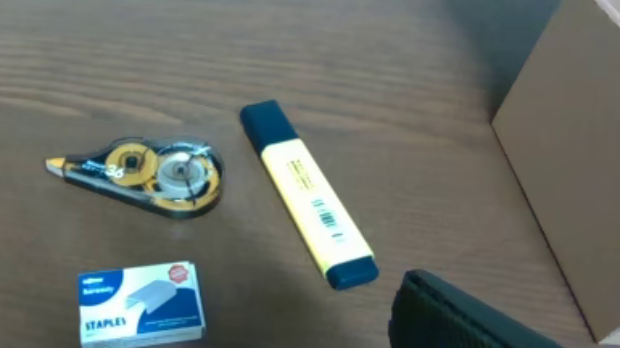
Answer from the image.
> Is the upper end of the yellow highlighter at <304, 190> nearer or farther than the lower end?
Farther.
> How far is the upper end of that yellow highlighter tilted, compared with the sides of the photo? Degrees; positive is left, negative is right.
29
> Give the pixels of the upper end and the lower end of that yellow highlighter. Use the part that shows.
<255, 101> and <358, 286>
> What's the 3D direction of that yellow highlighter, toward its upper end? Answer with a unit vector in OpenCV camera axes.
(-0.41, -0.75, 0.52)
